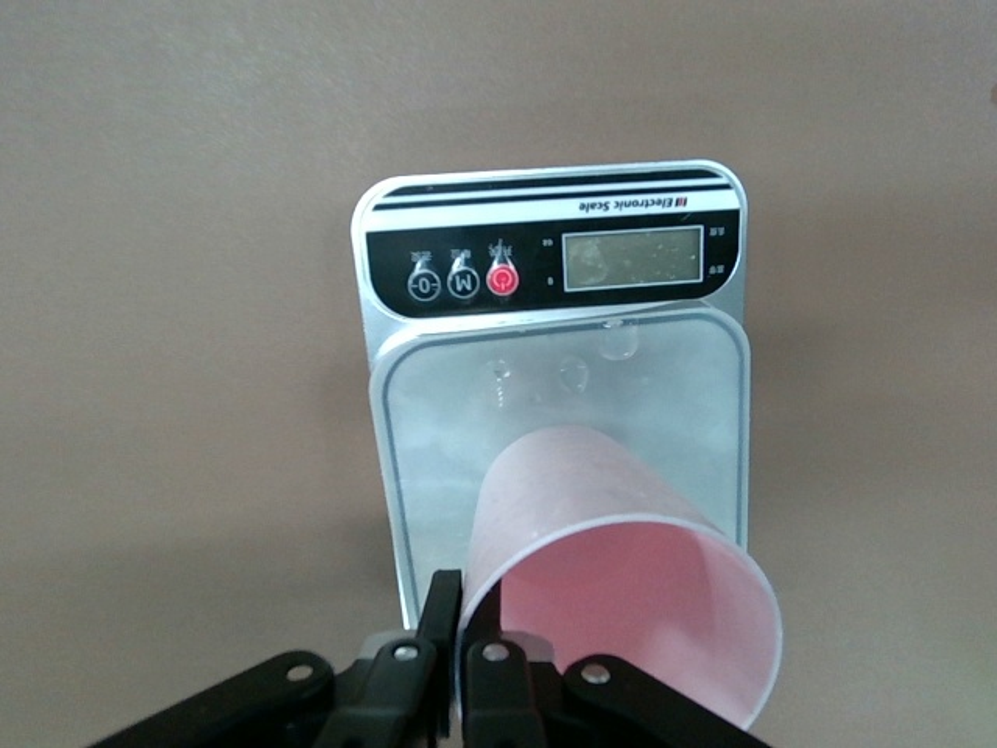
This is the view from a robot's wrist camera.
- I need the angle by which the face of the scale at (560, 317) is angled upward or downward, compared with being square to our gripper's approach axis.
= 9° downward
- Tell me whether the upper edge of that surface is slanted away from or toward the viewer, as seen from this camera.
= Toward the viewer
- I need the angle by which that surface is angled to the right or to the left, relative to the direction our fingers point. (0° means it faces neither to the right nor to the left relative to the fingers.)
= 4° to the right
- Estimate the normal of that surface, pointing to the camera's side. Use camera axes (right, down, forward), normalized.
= [0.07, 0.23, -0.97]
